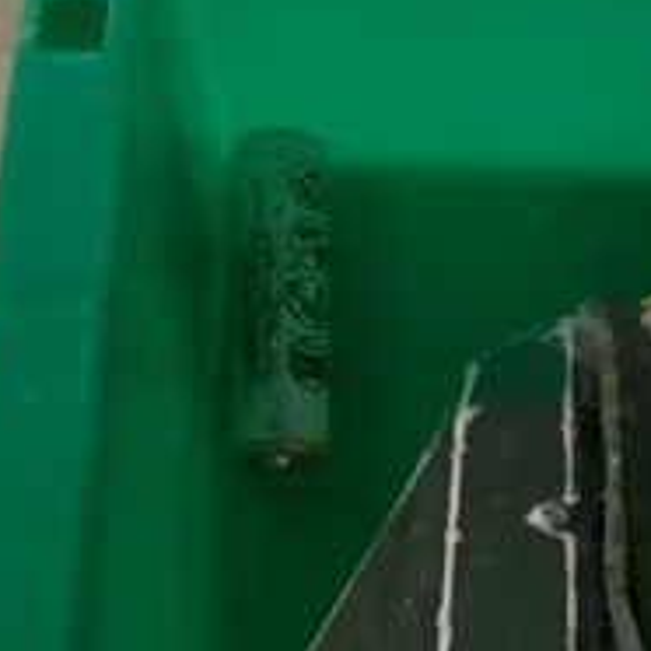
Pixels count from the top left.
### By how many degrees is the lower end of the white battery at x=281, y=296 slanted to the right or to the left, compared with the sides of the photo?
0°.

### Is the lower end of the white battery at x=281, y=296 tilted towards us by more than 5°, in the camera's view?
Yes.

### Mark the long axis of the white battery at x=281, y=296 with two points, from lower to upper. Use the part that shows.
x=280, y=464 and x=282, y=131

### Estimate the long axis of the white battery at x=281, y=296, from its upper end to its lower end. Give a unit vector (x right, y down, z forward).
x=0.01, y=0.95, z=-0.31

